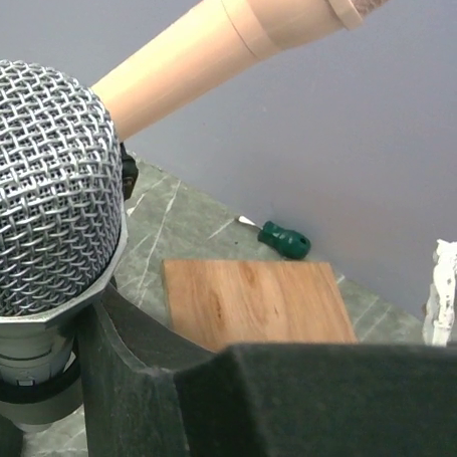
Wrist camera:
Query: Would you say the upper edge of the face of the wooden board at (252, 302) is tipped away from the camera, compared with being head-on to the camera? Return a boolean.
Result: true
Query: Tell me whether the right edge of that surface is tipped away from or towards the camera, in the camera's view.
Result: away
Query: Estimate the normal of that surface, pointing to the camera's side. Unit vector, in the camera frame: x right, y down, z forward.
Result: x=0.42, y=-0.46, z=-0.79
